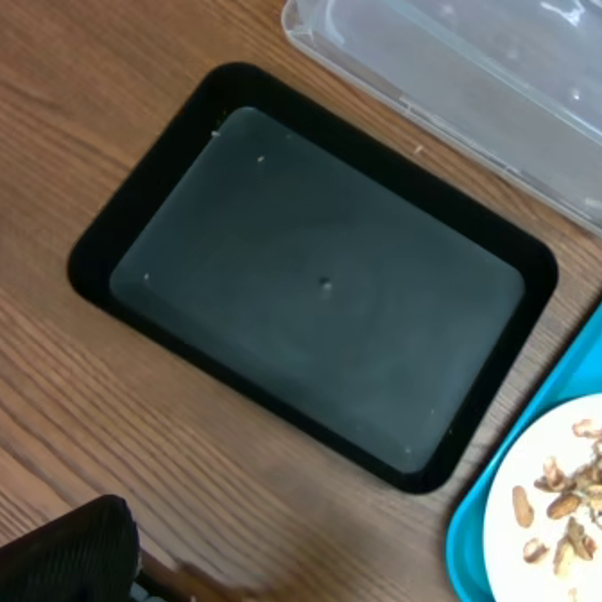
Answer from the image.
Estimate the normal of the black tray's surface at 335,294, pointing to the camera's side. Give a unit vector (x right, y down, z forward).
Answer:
[-0.07, -0.20, -0.98]
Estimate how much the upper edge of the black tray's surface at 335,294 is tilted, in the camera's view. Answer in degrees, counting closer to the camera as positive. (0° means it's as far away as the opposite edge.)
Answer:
-12
